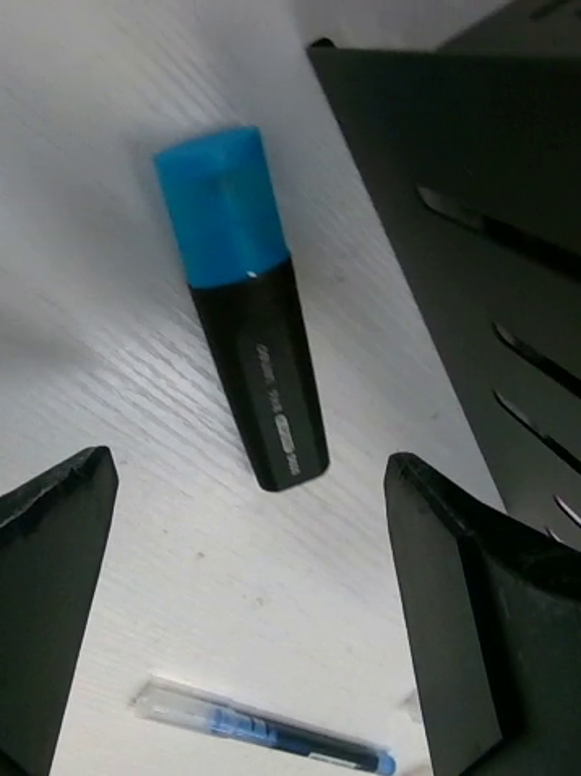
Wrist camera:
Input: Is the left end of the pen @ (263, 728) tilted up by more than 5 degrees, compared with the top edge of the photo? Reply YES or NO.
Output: YES
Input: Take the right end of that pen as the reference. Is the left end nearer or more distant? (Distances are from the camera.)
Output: Nearer
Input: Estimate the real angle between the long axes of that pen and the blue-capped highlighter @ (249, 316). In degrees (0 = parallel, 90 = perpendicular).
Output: 38 degrees
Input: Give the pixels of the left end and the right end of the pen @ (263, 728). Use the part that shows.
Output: (134, 694) and (396, 762)
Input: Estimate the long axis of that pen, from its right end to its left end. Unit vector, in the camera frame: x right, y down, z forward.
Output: x=-0.73, y=-0.46, z=-0.50
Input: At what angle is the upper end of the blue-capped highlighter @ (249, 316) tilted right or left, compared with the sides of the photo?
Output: 14 degrees left
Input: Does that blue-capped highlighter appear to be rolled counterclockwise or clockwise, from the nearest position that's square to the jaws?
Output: Counterclockwise
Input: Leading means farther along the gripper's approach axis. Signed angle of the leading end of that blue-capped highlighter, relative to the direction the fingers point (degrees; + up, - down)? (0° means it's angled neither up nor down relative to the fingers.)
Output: 73
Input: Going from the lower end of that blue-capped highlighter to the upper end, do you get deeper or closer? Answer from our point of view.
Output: Closer
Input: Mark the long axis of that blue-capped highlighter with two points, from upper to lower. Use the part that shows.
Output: (203, 134) and (292, 488)
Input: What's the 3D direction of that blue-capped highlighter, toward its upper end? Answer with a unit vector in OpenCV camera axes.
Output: x=-0.19, y=-0.82, z=-0.55
